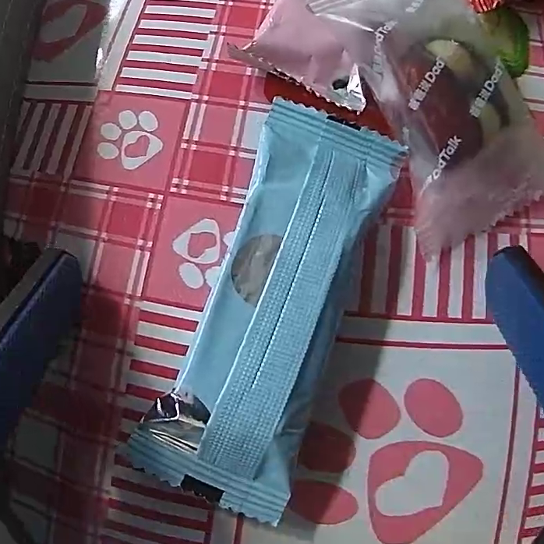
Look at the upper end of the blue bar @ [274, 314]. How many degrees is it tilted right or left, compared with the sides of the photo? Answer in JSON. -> {"direction": "right", "degrees": 22}
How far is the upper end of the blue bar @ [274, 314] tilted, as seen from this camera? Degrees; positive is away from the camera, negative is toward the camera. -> 4
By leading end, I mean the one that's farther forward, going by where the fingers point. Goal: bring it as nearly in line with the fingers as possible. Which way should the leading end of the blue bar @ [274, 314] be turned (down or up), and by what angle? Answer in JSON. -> {"turn": "down", "degrees": 48}
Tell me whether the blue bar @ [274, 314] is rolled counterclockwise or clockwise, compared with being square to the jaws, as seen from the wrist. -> clockwise
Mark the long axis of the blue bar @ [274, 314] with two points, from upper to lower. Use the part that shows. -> [346, 120] and [195, 501]
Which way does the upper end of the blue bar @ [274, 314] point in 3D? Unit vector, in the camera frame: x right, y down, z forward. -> [0.36, -0.92, 0.14]
